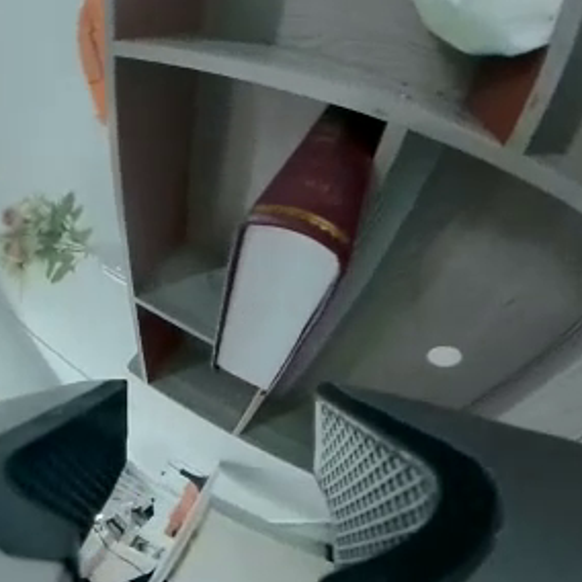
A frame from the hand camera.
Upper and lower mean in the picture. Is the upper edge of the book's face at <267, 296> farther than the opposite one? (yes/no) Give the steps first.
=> Normal (right, down, forward): [-0.29, 0.71, -0.64]
Result: No.
